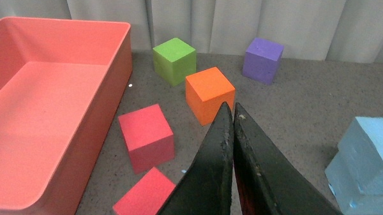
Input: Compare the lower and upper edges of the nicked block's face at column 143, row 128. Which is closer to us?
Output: lower
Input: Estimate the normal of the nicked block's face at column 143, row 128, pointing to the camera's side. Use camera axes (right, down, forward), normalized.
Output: (0.00, -0.68, -0.73)
